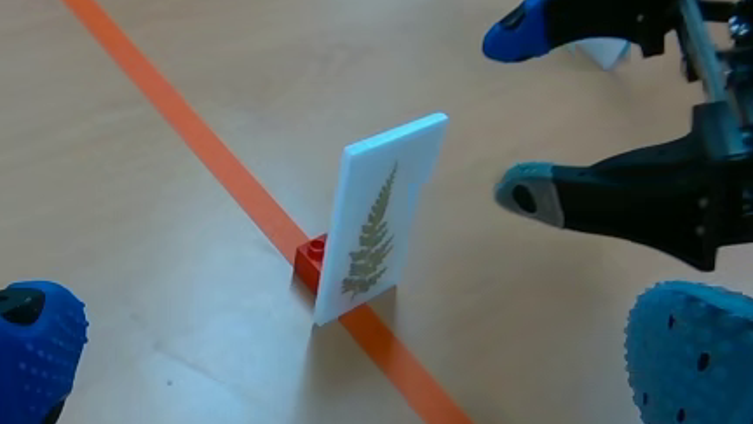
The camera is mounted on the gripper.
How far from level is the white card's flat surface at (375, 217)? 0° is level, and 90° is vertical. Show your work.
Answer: Normal (right, down, forward): [0.64, 0.59, -0.49]
Up: [0.21, -0.64, -0.73]
Result: 84°
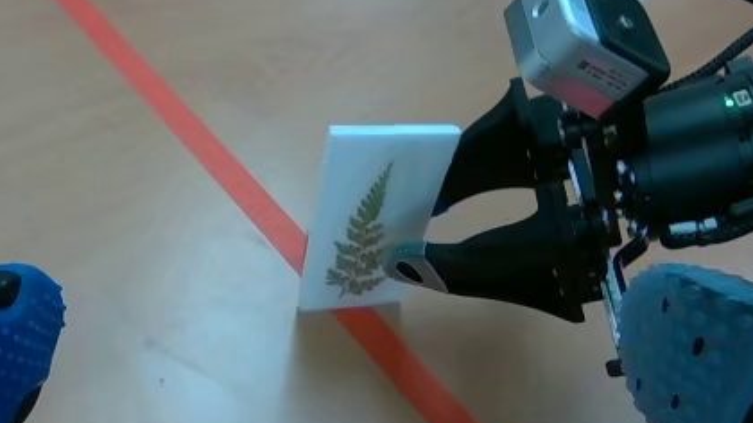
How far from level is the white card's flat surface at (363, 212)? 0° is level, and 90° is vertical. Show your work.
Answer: Normal (right, down, forward): [0.27, 0.72, -0.64]
Up: [0.21, -0.64, -0.74]
Result: 86°
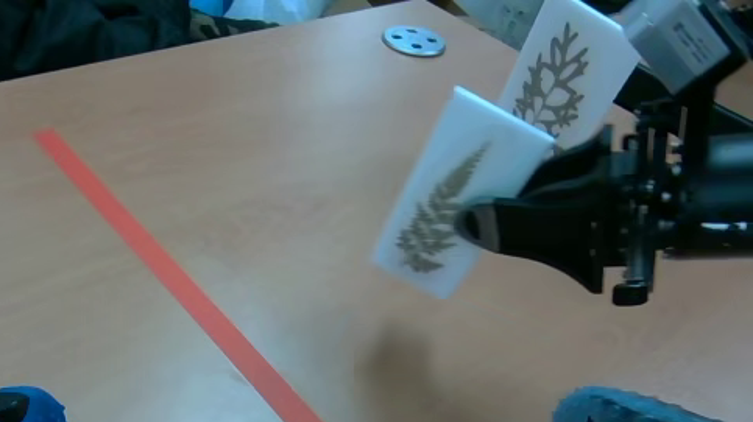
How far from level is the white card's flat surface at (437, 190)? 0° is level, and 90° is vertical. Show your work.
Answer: Normal (right, down, forward): [-0.24, 0.43, -0.87]
Up: [0.24, -0.78, -0.57]
Result: 84°
